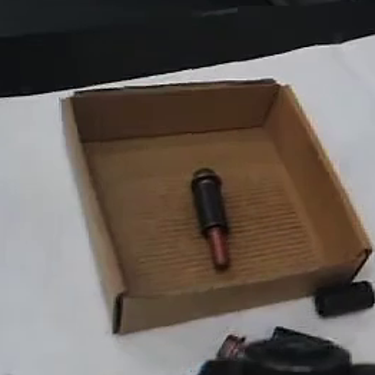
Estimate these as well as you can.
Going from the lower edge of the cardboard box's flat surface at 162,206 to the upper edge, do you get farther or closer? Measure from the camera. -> farther
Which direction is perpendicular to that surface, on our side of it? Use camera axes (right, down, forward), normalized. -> x=0.13, y=-0.67, z=-0.73
